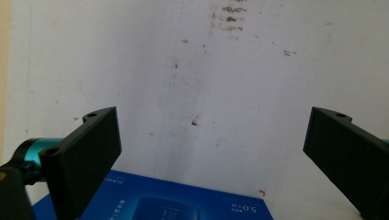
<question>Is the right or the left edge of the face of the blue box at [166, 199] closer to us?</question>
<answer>Left</answer>
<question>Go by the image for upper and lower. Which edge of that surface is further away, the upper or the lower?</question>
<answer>Upper</answer>
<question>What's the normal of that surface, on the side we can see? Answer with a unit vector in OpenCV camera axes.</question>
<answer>(0.21, -0.97, -0.13)</answer>
